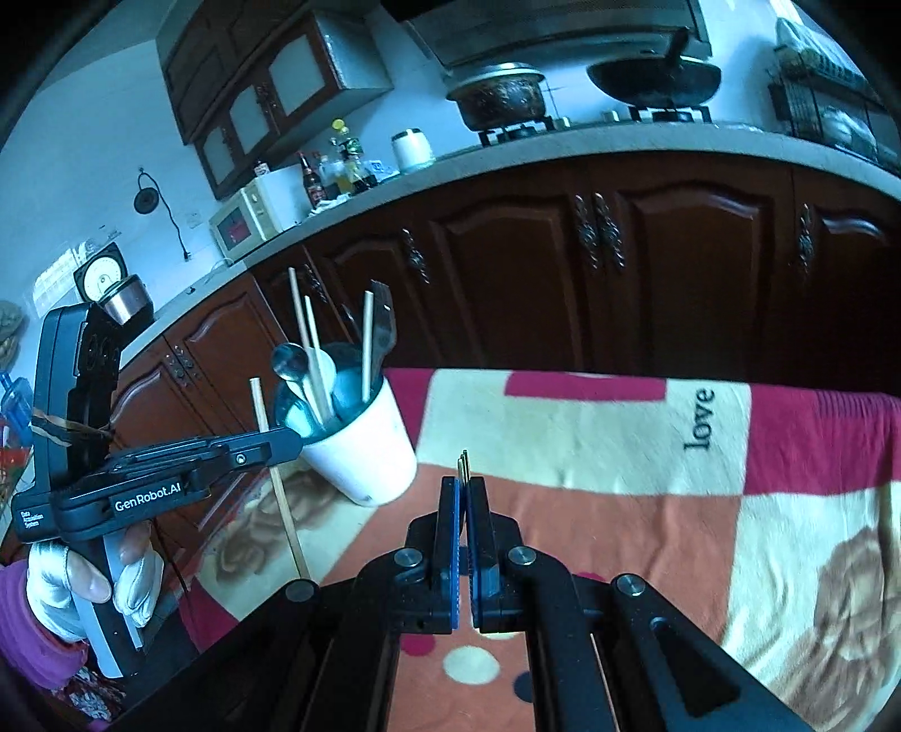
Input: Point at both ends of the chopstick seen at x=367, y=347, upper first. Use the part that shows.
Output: x=369, y=290 and x=366, y=404
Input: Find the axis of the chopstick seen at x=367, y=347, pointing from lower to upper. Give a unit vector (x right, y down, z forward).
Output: [0.14, -0.87, -0.46]
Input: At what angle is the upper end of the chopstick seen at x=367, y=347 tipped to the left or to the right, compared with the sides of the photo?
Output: Right by 2 deg.
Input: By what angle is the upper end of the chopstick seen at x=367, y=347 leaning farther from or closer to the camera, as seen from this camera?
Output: Closer by 26 deg.
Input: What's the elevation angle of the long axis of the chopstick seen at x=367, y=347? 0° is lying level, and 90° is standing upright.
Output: 63 deg.
